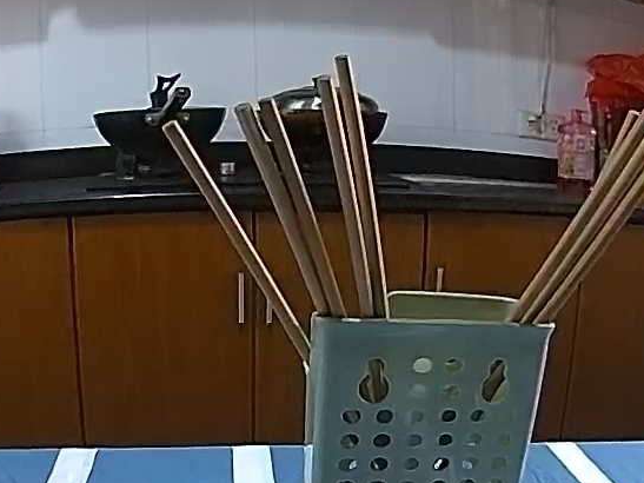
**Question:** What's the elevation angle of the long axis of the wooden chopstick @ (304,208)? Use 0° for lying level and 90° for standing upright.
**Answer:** 61 degrees.

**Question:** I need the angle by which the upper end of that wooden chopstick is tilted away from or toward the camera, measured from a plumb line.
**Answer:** Toward the camera by 23 degrees.

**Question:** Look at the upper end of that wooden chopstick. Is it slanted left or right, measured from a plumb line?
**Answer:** Left.

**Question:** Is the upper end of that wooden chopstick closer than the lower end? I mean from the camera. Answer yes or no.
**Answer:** Yes.

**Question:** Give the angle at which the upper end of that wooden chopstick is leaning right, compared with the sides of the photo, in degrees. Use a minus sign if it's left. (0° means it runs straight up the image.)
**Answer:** -19

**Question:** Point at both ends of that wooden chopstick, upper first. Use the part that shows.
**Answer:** (265,100) and (340,317)

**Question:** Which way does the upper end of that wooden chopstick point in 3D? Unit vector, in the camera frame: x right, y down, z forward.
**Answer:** x=-0.26, y=-0.83, z=-0.49

